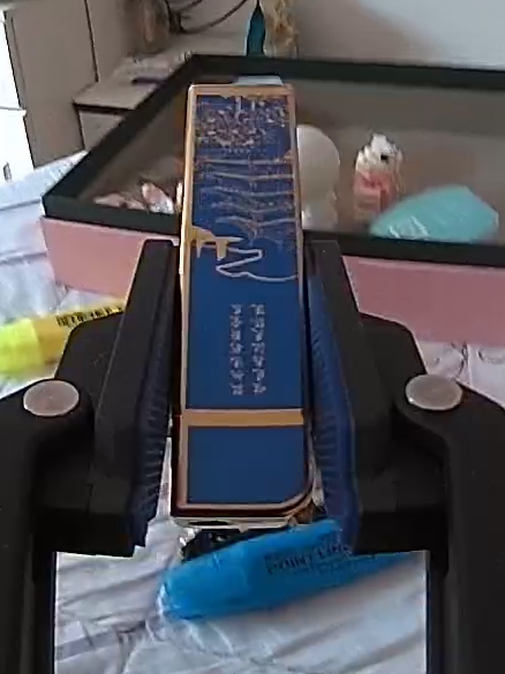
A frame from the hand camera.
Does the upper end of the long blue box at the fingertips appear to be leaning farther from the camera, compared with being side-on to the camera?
yep
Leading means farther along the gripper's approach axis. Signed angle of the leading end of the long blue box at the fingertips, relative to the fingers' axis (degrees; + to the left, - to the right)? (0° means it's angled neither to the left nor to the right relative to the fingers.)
0
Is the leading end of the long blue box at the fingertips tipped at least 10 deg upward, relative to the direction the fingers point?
yep
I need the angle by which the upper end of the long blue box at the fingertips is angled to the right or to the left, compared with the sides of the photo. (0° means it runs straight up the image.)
0 deg
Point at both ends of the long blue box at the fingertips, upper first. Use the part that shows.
243,82 and 246,519
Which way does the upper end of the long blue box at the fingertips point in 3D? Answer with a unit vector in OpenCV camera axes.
x=-0.01, y=-0.89, z=0.46
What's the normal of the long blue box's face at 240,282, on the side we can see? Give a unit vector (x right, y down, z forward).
x=-0.01, y=-0.46, z=-0.89
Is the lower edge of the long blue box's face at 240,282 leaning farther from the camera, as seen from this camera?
nope
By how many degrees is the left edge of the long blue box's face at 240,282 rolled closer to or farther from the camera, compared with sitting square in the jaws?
2 deg farther
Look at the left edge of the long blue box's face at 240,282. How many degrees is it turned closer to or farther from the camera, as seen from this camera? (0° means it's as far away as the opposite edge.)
1 deg farther
